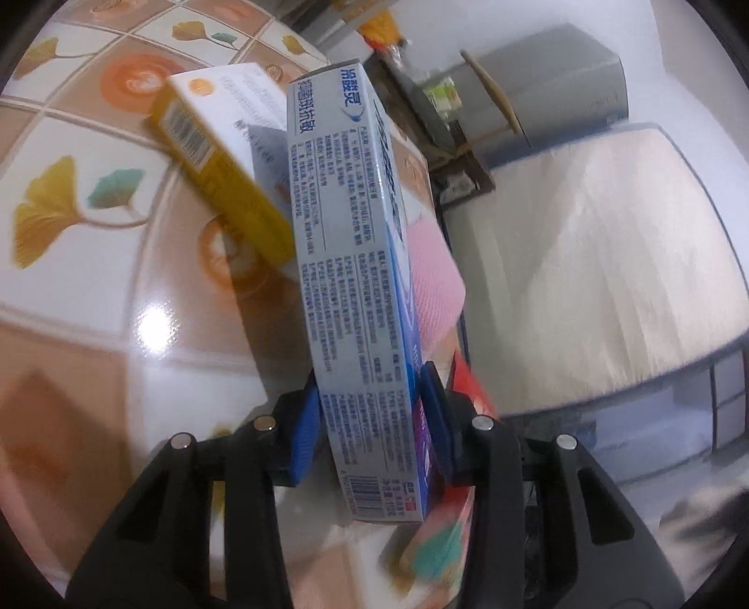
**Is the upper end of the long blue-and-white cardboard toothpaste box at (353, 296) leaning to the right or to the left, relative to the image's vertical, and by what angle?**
left by 7 deg

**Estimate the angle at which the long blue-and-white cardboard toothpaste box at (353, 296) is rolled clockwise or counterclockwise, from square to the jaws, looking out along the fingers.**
CCW by 7 deg

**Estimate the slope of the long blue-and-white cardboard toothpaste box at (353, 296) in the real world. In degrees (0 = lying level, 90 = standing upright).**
14 deg

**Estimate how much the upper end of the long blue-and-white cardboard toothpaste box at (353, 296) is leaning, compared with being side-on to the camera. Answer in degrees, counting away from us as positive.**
-5

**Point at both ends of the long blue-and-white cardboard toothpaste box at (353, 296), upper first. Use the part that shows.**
(331, 62) and (386, 528)

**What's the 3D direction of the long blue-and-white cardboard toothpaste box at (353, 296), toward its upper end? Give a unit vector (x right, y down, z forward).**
x=-0.12, y=-0.99, z=-0.08

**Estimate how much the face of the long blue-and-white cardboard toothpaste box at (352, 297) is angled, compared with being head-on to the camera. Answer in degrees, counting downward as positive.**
5

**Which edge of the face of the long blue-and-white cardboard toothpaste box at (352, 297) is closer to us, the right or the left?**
right

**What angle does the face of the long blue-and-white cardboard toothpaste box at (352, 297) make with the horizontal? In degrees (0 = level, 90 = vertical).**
66 deg

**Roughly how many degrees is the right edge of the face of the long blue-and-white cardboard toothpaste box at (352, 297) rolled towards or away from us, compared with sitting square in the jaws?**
towards by 11 deg

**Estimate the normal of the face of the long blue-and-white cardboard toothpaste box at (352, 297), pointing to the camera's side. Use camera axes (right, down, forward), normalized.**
x=-0.19, y=0.10, z=-0.98

